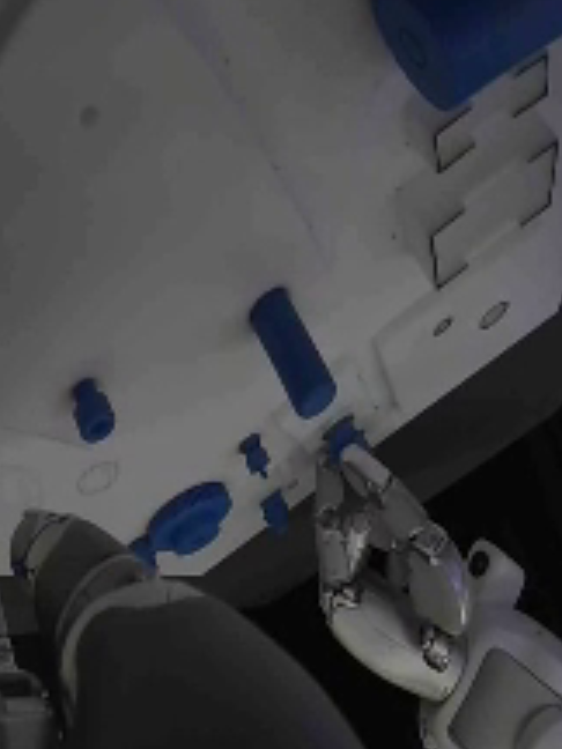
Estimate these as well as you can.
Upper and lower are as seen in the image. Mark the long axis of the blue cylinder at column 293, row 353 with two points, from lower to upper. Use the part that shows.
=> column 323, row 410 and column 261, row 297
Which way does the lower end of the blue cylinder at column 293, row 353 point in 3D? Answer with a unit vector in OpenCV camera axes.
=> (0.49, 0.77, -0.42)
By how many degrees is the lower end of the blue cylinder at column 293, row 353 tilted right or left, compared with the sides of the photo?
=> 29 degrees right
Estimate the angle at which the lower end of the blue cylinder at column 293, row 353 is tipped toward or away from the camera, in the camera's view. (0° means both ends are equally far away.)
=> 26 degrees toward
